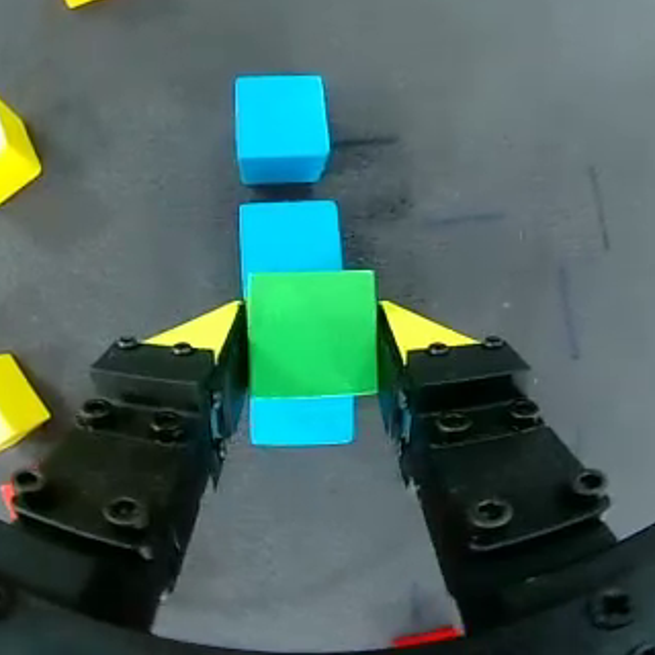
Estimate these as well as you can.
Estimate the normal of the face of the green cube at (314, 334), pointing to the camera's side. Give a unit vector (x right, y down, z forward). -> [0.08, 0.00, -1.00]
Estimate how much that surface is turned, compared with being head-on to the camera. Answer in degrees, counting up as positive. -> -1
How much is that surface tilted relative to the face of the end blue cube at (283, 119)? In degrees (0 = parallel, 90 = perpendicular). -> 3°.
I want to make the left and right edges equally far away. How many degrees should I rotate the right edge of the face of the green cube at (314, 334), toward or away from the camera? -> Turn it 3° toward the camera.
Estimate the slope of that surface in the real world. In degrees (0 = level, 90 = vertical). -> 3°.
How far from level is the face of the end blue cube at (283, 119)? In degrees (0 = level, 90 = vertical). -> 1°.
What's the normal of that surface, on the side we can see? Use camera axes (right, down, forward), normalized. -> [0.07, 0.05, -1.00]
